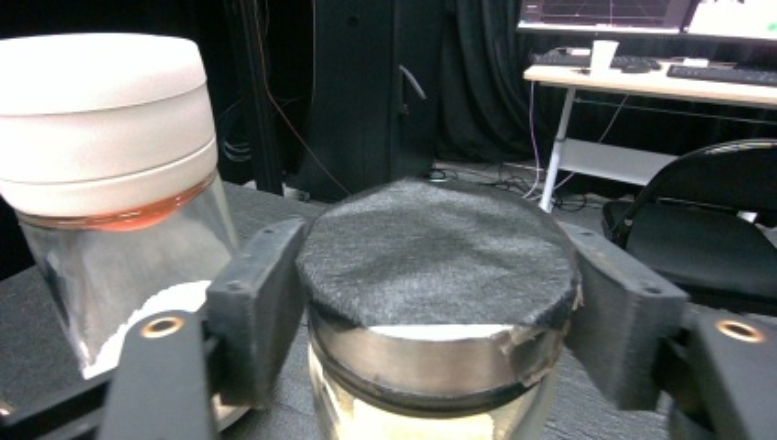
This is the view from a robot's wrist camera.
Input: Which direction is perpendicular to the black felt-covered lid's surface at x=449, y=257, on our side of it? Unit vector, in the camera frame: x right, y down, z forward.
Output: x=-0.08, y=-0.81, z=-0.58
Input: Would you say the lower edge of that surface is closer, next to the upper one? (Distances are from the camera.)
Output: yes
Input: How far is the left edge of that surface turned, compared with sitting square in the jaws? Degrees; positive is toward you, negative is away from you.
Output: -5
